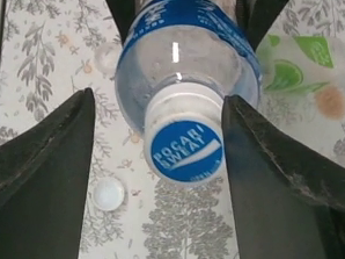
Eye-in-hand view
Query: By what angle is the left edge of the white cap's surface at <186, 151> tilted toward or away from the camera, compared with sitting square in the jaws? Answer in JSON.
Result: {"direction": "away", "degrees": 2}
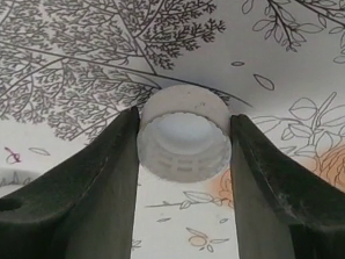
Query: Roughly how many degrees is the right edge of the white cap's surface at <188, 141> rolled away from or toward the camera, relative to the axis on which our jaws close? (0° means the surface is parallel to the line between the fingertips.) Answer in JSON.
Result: {"direction": "away", "degrees": 1}
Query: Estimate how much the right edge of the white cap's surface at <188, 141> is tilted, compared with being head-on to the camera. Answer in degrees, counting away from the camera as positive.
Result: 0
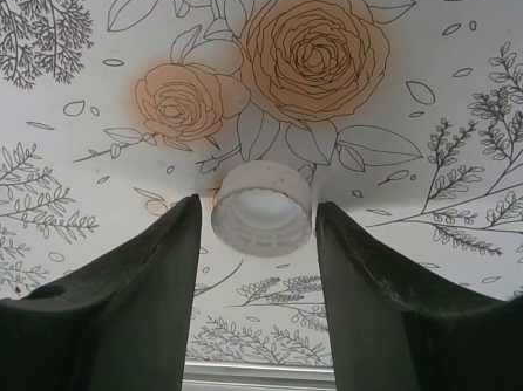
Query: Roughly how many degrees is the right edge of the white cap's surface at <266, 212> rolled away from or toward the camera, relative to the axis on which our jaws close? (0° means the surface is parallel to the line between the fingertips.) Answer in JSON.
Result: {"direction": "toward", "degrees": 2}
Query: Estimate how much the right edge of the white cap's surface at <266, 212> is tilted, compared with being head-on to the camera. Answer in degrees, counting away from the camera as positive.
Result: -3
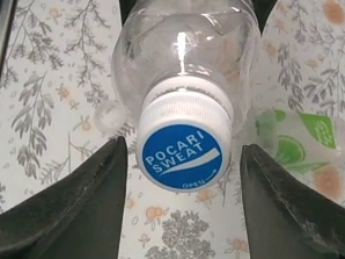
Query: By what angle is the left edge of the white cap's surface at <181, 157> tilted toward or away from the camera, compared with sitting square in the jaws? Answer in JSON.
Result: {"direction": "away", "degrees": 1}
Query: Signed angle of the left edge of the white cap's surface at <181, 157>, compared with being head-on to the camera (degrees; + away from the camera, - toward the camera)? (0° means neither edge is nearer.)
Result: 3
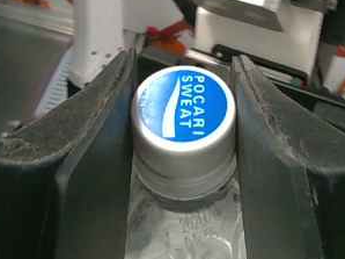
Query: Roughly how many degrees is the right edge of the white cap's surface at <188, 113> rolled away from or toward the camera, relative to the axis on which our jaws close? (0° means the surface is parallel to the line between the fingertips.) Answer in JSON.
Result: {"direction": "away", "degrees": 2}
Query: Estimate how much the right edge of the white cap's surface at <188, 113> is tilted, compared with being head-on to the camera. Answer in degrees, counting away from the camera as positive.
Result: 2
